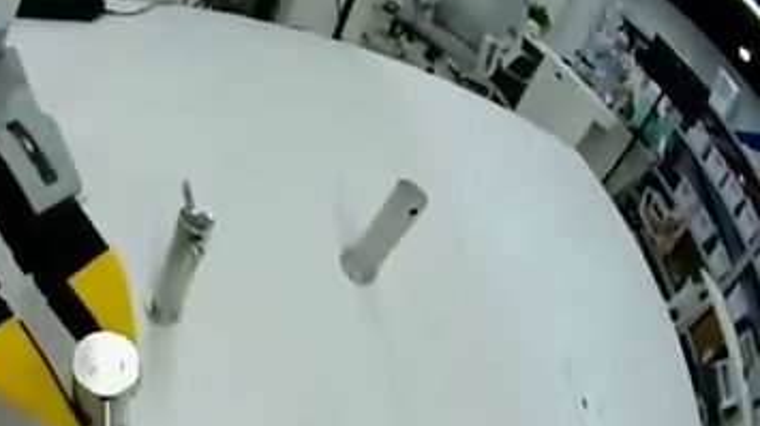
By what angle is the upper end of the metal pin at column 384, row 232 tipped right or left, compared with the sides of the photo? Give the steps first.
Ends: upper column 417, row 187; lower column 349, row 276
Result: right by 37°
